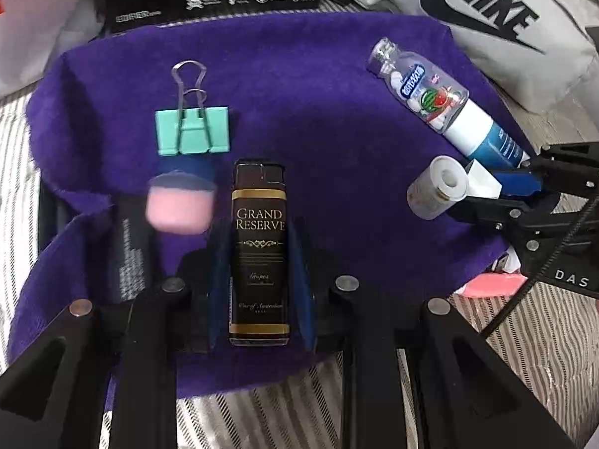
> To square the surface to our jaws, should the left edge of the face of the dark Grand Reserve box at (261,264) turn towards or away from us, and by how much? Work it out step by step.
Normal (right, down, forward): (0.15, -0.25, -0.96)
Line between the fingertips: (0.99, -0.01, 0.15)
Result: turn it away from us by 1 deg
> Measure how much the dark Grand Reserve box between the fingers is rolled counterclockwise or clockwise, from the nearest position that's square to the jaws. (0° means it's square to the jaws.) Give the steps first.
Ends: upper (258,159); lower (261,346)
Axis, lower to upper (right, down, forward): (-0.07, -0.97, 0.25)
Fingers: (-0.13, -0.49, 0.86)
Result: counterclockwise by 1 deg
